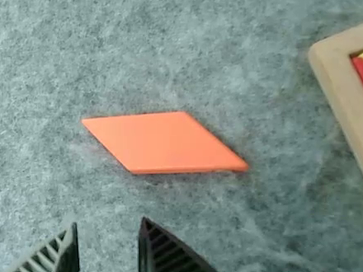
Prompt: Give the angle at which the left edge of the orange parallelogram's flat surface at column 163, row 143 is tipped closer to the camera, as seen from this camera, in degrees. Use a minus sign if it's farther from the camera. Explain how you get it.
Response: Normal (right, down, forward): x=-0.14, y=-0.26, z=-0.96
Result: -11

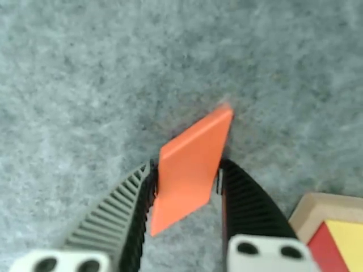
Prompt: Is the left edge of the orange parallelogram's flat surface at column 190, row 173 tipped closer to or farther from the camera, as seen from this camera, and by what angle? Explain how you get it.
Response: Normal (right, down, forward): x=0.07, y=0.54, z=-0.84
Result: closer by 8 degrees

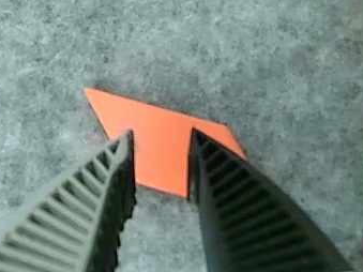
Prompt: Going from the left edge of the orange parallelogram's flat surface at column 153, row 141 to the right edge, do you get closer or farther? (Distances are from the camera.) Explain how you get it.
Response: Normal (right, down, forward): x=-0.09, y=0.06, z=-0.99
Result: closer

